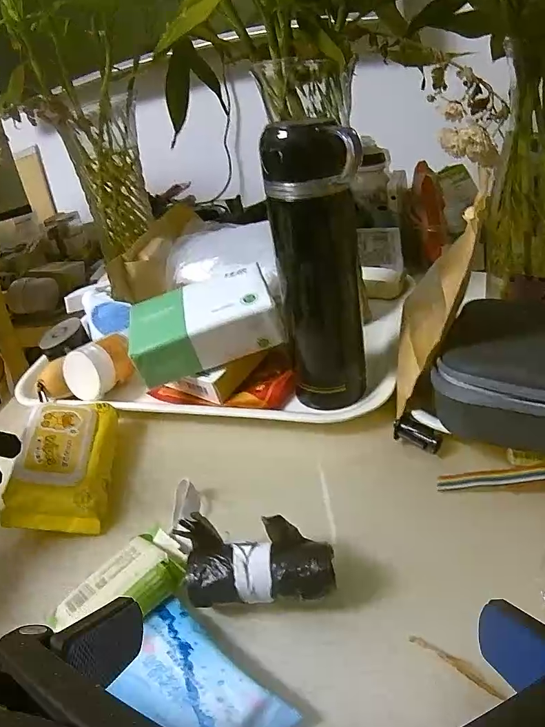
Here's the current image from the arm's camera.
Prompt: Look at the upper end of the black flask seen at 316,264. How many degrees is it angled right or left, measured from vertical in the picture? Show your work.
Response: Ends: upper 300,120; lower 331,409
Result: Left by 6°

